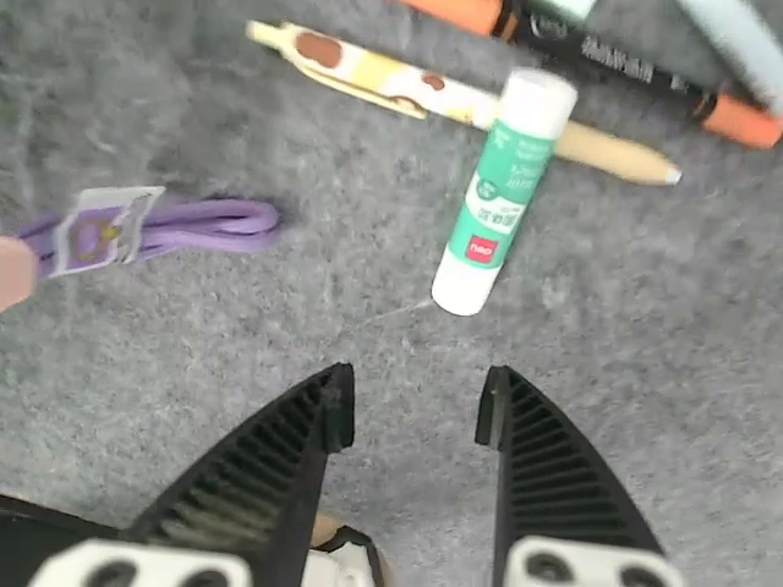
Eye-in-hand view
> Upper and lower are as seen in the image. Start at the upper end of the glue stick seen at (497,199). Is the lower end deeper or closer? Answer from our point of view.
deeper
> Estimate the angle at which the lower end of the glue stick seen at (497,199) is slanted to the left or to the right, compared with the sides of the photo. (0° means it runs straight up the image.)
22° to the left
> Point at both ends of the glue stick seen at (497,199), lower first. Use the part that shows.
(451,312) and (550,73)
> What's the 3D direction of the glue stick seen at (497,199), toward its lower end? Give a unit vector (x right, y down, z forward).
(-0.27, 0.81, 0.53)
